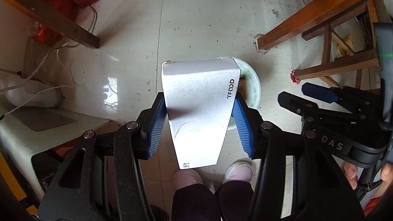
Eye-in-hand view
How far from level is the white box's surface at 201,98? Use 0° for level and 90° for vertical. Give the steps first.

Normal (right, down, forward): x=0.10, y=0.65, z=-0.75
Up: x=0.08, y=0.14, z=-0.99
Result: 33°

